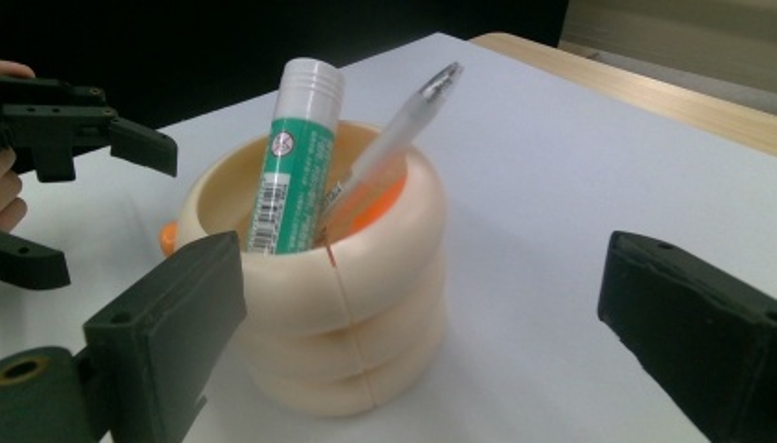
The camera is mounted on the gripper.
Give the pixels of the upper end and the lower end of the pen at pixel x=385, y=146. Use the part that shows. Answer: x=461, y=66 and x=314, y=220
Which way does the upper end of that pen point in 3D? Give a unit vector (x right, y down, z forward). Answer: [0.67, -0.63, -0.38]
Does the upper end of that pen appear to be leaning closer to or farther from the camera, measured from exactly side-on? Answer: closer
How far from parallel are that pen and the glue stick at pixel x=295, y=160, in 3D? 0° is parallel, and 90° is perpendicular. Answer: 51 degrees
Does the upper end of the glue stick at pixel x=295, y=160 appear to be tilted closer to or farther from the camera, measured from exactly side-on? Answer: farther
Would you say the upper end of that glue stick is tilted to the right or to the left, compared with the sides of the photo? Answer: right
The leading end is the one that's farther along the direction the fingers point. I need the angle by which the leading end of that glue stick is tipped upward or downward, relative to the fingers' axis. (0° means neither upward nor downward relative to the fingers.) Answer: up by 60 degrees
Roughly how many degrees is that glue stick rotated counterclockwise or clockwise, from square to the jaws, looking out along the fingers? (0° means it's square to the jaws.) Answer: CW by 9 degrees
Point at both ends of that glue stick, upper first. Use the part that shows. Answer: x=315, y=60 and x=277, y=256
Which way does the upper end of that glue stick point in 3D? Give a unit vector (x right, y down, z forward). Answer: [0.13, -0.97, 0.21]
